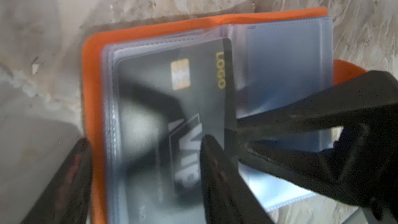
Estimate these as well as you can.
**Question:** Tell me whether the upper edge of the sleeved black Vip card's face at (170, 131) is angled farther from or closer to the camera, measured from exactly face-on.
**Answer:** closer

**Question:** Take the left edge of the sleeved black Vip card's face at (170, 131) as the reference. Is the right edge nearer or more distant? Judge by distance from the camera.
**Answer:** more distant

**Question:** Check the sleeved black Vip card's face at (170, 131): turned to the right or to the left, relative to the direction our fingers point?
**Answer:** right

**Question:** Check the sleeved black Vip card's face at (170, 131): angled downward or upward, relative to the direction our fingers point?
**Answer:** up

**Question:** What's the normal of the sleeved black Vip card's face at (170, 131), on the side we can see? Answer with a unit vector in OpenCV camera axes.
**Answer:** [0.54, 0.35, -0.76]

